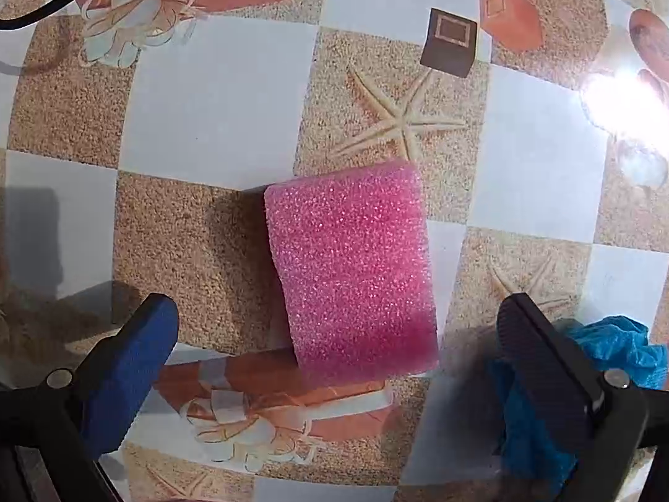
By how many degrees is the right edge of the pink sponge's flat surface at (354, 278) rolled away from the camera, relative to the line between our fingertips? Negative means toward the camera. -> -2
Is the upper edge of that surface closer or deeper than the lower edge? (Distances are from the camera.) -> closer
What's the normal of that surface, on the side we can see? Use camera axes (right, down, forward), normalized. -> (-0.02, 0.24, -0.97)
